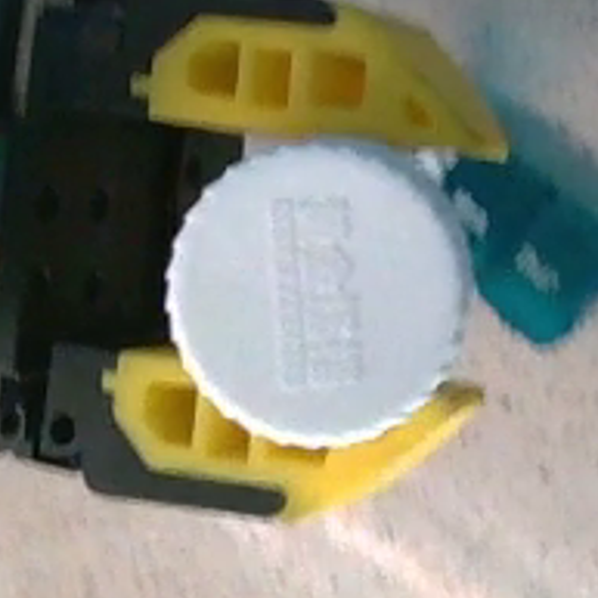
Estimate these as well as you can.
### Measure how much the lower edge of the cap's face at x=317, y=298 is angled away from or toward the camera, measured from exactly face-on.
away from the camera by 6°

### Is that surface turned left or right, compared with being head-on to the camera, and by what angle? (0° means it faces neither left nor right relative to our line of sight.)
left by 7°

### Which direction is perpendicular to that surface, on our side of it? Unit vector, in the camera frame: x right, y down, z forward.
(-0.13, 0.10, -0.99)

